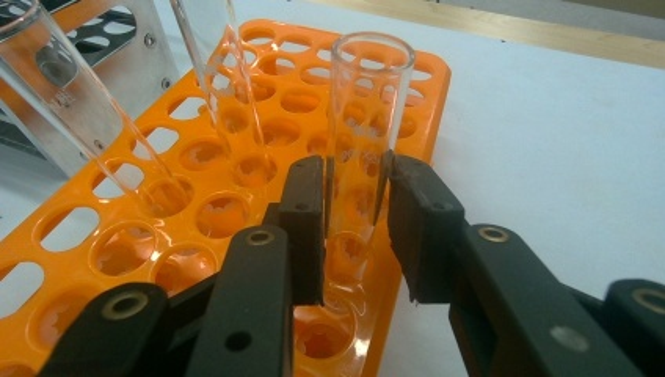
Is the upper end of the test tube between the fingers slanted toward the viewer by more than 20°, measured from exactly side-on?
yep
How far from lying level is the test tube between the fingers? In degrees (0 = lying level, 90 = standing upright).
68°
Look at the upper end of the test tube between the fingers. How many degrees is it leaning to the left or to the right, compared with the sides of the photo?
right by 8°
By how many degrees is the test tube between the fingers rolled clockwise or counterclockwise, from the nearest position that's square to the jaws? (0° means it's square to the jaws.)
CW by 5°
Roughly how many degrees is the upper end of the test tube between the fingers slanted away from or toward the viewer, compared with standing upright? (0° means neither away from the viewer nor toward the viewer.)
away by 22°
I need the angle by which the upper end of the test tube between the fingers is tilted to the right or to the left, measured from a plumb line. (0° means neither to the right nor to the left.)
right by 1°
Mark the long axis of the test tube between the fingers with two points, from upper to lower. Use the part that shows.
(x=379, y=32) and (x=343, y=278)
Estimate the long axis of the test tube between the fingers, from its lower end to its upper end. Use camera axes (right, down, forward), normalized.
x=0.09, y=-0.86, z=-0.50
